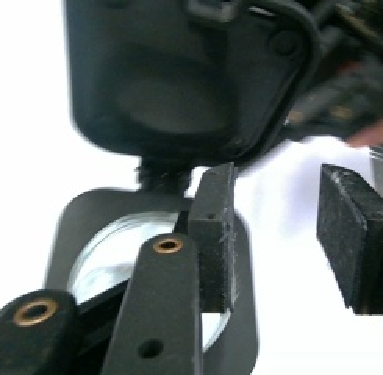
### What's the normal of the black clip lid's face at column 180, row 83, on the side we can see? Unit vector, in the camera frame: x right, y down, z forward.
[0.00, 0.81, -0.59]

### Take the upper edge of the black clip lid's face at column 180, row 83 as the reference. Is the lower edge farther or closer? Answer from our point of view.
Farther.

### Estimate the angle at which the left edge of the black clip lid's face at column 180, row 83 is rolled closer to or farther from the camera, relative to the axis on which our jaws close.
Closer by 5 degrees.

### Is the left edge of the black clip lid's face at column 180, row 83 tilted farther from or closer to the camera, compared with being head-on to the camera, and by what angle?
Farther by 3 degrees.

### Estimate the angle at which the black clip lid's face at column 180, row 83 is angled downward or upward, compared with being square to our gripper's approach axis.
Down by 37 degrees.

